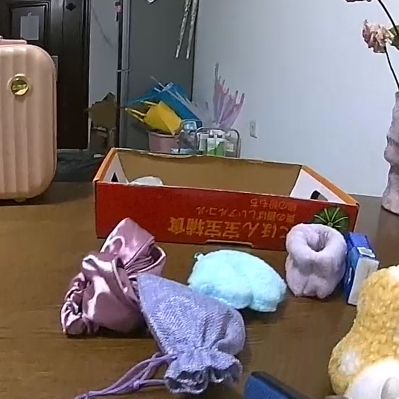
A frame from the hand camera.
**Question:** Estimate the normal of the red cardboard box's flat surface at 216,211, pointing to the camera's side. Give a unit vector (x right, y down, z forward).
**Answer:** x=0.09, y=0.34, z=-0.94

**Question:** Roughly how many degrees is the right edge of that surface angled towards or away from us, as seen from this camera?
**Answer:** away from us by 8°

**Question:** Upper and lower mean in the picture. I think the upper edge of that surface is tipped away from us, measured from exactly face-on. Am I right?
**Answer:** no

